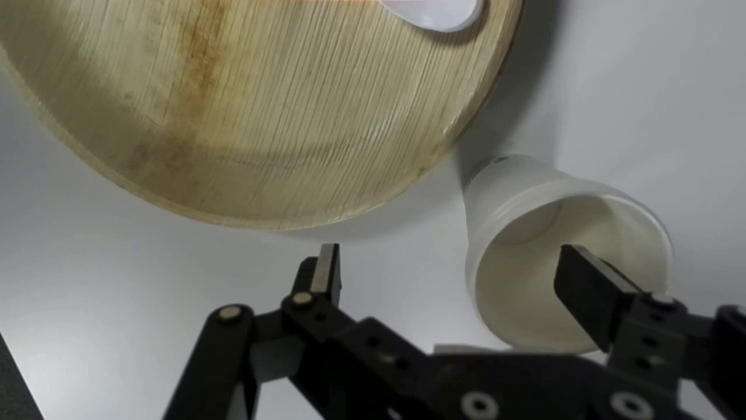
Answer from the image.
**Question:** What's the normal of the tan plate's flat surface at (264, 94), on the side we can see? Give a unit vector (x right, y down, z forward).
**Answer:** (-0.04, 0.39, -0.92)

